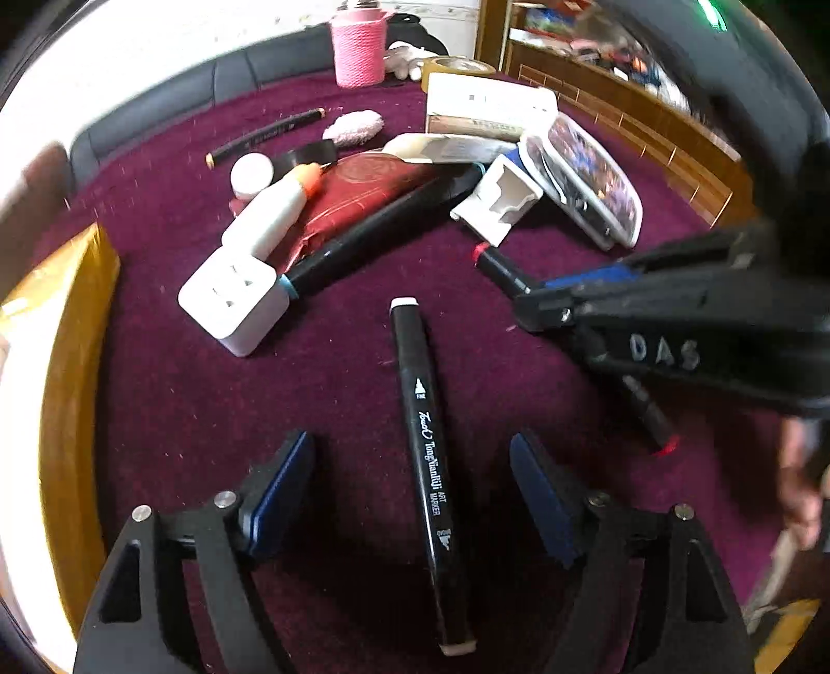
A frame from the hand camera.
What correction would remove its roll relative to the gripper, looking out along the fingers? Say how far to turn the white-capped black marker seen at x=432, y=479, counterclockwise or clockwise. Turn it 11 deg clockwise
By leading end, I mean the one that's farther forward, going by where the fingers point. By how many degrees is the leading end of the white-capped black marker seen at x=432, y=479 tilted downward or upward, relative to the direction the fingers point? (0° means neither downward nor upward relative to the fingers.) 47 deg upward
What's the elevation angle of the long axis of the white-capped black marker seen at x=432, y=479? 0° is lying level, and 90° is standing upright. 1 deg
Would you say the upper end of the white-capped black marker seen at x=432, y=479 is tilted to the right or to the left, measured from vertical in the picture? To the left
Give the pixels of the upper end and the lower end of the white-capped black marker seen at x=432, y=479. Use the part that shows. x=404, y=296 and x=460, y=655
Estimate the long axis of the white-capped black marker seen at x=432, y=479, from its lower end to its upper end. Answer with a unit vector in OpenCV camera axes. (-0.14, -0.86, 0.49)
